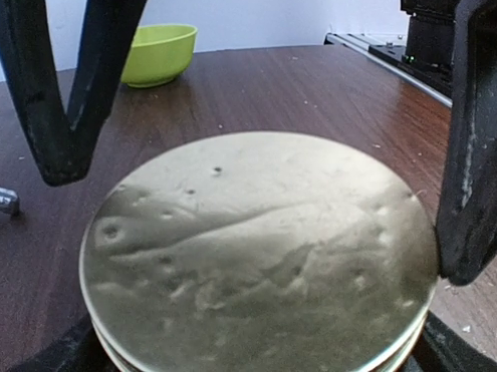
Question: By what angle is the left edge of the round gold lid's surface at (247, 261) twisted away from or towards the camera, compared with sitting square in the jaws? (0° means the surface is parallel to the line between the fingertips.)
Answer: 0 deg

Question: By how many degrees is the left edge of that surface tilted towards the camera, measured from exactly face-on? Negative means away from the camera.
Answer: -1

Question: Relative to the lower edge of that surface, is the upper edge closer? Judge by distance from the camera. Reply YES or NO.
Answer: NO

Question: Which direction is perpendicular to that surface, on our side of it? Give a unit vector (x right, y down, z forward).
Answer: (-0.01, -0.73, -0.68)

